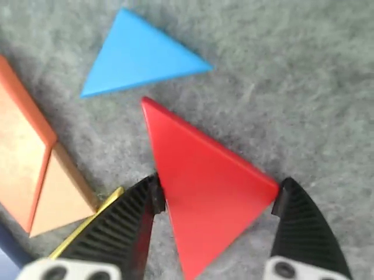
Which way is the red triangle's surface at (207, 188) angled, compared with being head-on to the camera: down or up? down
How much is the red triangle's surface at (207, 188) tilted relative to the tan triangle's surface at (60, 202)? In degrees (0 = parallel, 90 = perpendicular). 4°
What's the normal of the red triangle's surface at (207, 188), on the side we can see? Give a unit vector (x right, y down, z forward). x=-0.04, y=0.43, z=-0.90
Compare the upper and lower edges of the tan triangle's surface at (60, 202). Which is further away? lower
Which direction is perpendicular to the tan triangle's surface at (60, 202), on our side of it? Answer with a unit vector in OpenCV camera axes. x=0.00, y=0.39, z=-0.92
